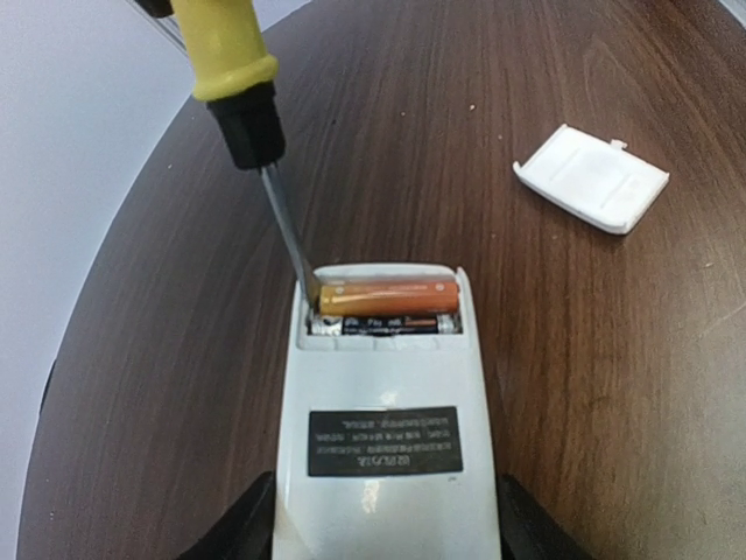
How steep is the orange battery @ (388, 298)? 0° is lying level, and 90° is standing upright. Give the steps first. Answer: Ends: right (457, 297); left (319, 299)
Axis, left to right (right, down, forward): (1.00, -0.02, -0.02)
Up: (-0.53, -0.46, -0.72)
Result: 30 degrees
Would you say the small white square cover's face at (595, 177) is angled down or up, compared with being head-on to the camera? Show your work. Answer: Normal (right, down, forward): (-0.48, -0.48, -0.73)
Result: Up
